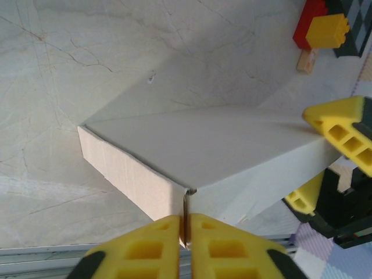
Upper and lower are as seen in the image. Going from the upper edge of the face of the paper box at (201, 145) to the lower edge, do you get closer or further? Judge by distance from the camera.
closer

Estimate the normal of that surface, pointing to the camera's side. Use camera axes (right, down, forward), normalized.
[0.02, -0.95, -0.32]

